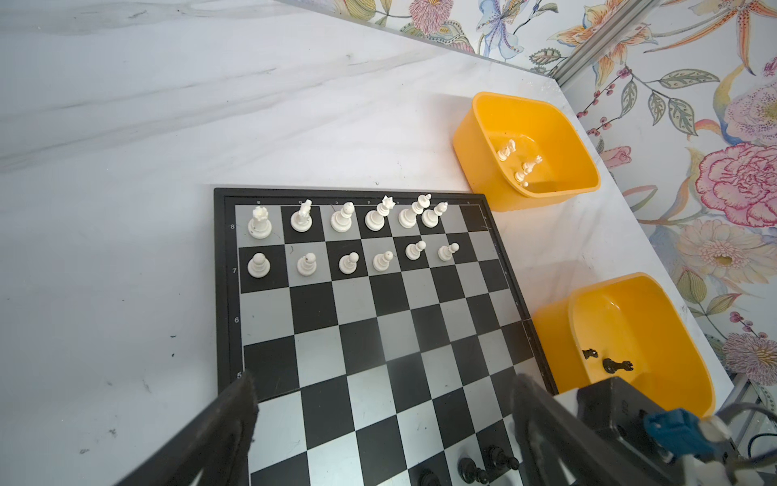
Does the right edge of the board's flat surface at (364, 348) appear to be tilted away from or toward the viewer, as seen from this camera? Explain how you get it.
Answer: Normal (right, down, forward): [0.42, -0.38, -0.83]
Result: away
